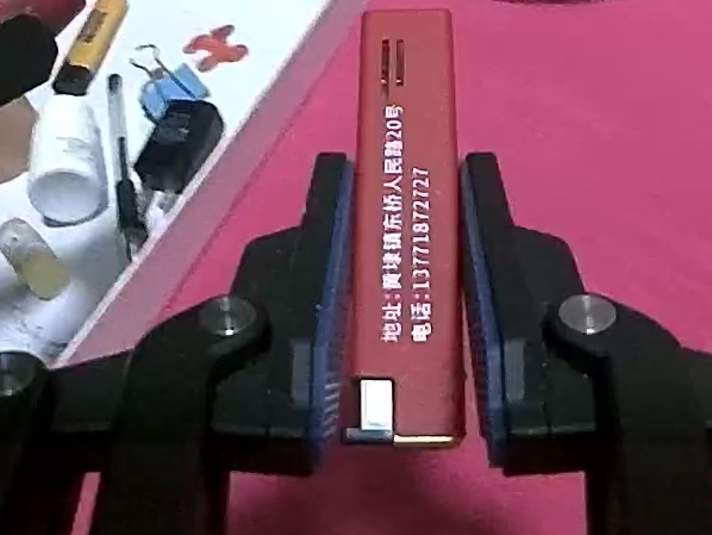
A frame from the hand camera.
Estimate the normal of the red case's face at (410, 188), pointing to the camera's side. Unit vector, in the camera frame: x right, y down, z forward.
x=-0.08, y=-0.34, z=-0.94

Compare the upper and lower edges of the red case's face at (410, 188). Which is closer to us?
the lower edge

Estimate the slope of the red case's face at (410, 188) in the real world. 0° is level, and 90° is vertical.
14 degrees

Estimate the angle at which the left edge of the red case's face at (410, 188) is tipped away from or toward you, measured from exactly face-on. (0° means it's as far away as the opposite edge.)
1 degree away from me

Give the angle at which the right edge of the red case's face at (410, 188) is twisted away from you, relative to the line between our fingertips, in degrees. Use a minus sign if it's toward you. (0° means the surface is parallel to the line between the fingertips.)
-1

